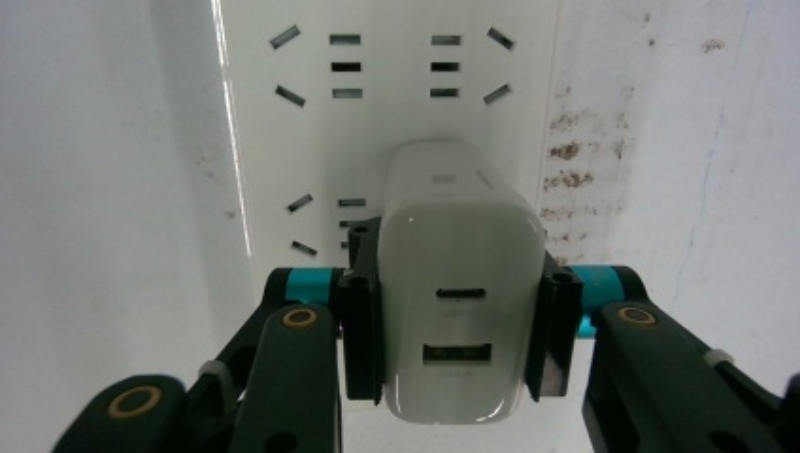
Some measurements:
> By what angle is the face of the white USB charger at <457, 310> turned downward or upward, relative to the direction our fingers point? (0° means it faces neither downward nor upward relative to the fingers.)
down by 5°
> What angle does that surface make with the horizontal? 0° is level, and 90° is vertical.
4°
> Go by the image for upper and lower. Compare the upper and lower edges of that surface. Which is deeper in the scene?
lower
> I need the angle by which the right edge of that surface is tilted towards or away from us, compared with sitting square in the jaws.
away by 3°
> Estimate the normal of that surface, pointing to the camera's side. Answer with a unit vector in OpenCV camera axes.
(0.05, 0.37, -0.93)
